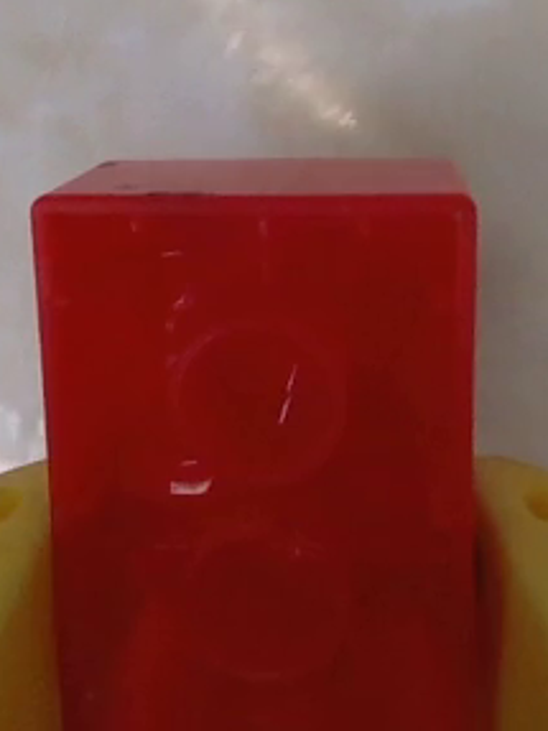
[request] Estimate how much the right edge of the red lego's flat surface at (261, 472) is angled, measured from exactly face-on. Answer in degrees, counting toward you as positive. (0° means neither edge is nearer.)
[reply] 2
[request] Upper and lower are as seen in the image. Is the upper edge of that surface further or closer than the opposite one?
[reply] Closer
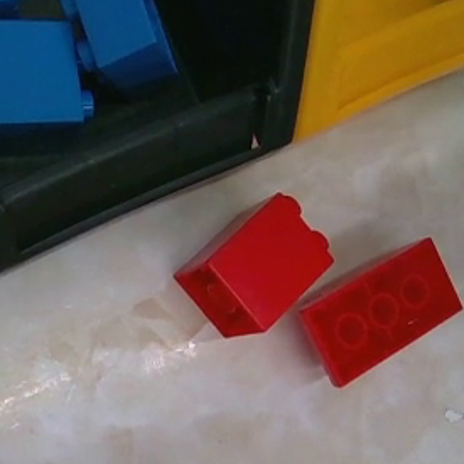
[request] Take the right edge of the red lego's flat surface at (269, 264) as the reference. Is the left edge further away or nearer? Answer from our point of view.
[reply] Nearer
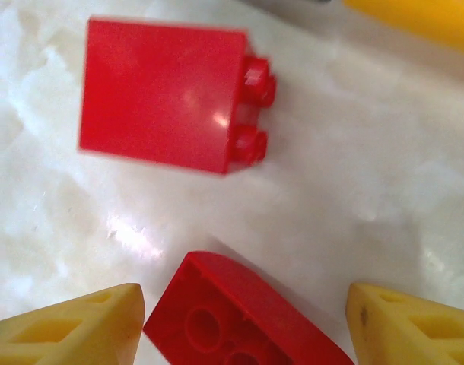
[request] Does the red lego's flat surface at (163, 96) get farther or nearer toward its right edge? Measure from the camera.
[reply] Nearer
